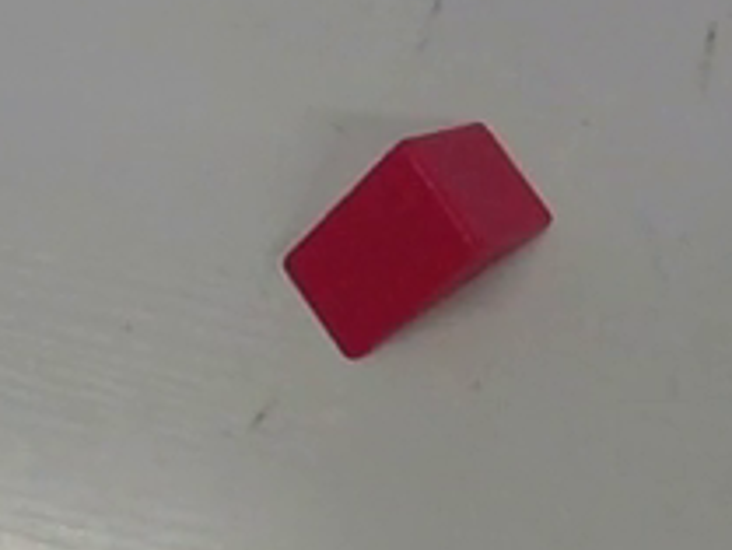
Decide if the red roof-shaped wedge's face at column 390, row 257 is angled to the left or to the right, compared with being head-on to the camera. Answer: to the left
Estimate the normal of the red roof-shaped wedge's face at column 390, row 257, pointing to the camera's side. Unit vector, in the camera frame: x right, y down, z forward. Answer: [-0.49, 0.24, -0.84]
